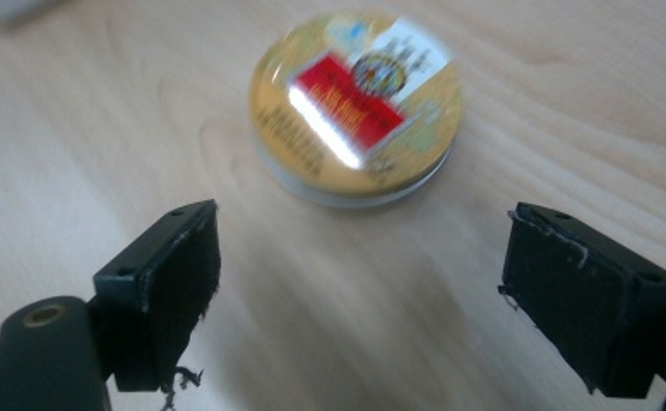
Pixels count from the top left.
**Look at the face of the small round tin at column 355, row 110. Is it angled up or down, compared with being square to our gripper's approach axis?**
Up.

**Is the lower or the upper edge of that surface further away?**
The upper edge.

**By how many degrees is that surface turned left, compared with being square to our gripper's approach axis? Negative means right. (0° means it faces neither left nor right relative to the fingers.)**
2

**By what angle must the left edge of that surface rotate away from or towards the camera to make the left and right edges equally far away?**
Turn it away from the camera by 3°.

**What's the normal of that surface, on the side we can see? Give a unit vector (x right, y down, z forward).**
x=0.00, y=-0.34, z=-0.94

